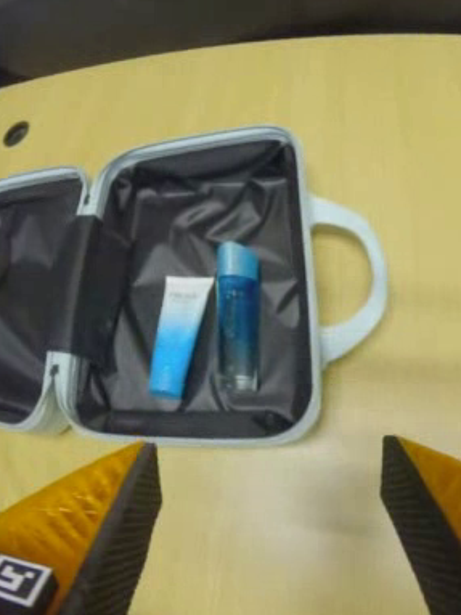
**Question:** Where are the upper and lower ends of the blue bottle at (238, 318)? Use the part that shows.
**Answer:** (239, 243) and (238, 392)

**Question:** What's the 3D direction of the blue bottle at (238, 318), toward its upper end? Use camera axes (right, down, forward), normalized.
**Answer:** (0.01, -0.98, 0.22)

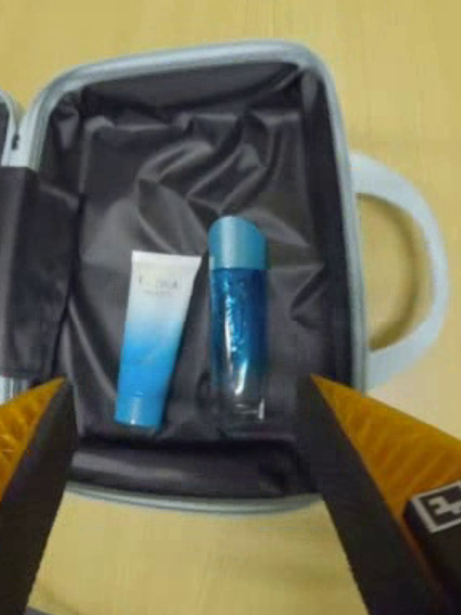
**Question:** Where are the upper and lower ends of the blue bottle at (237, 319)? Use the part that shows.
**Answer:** (234, 217) and (238, 420)

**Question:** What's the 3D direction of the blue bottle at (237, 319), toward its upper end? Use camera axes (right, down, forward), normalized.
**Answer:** (-0.03, -1.00, -0.07)

